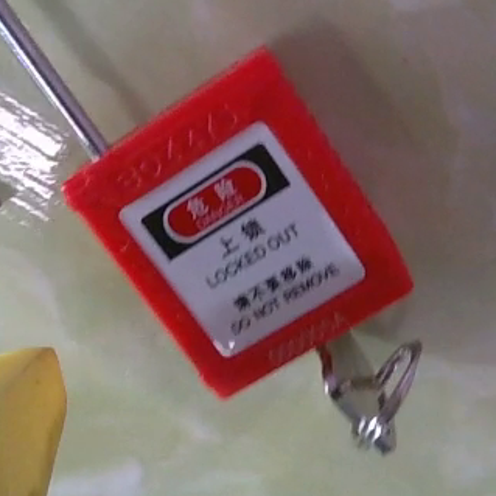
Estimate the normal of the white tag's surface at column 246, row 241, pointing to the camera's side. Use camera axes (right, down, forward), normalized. [-0.02, 0.40, -0.91]
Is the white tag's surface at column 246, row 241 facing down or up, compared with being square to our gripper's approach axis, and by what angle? 12 degrees up.
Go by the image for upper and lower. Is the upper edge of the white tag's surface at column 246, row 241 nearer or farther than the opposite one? Nearer.
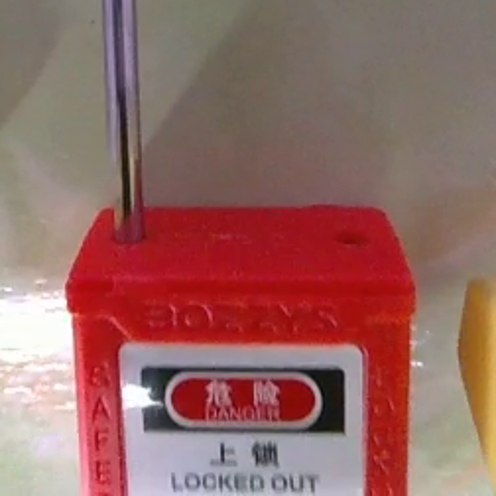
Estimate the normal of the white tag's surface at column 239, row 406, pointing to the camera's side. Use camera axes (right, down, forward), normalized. [-0.01, 0.43, -0.90]
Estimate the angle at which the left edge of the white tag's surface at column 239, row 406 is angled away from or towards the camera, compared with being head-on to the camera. 1 degree away from the camera.
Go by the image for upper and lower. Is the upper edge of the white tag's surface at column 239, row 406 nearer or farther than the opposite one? Nearer.
